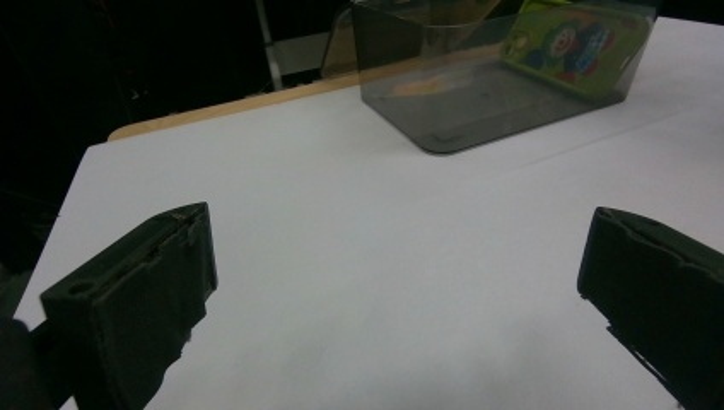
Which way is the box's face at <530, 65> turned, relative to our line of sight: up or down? Down.
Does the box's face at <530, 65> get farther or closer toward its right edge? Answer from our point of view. Farther.
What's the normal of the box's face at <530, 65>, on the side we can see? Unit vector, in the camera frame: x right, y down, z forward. (0.38, 0.54, -0.75)
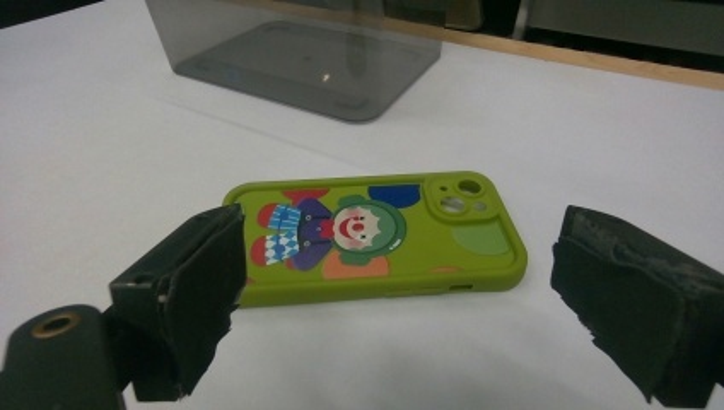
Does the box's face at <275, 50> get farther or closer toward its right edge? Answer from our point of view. Closer.
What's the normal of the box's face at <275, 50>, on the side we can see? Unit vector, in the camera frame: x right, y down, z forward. (-0.49, 0.60, -0.63)
